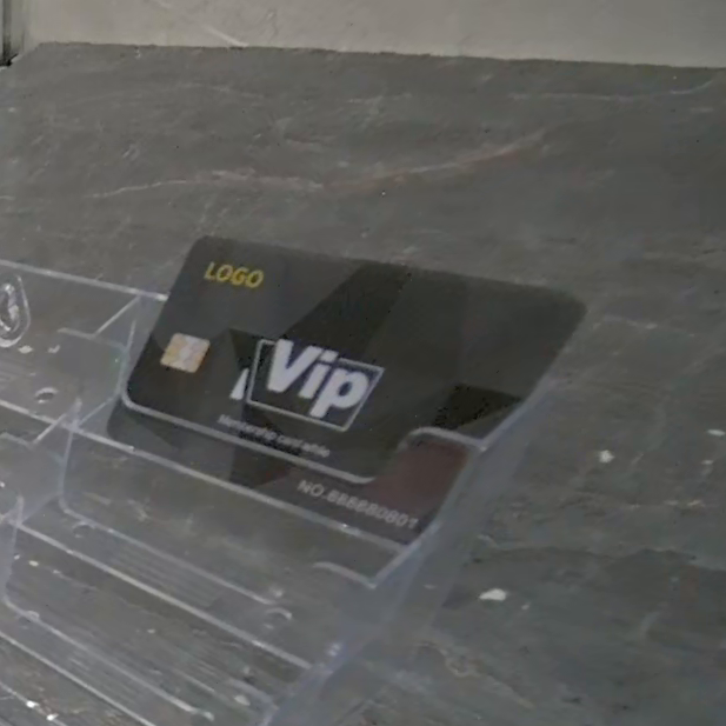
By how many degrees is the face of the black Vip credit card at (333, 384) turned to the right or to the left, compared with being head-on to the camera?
left by 17 degrees
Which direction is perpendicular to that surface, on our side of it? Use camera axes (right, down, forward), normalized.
[-0.27, -0.14, -0.95]
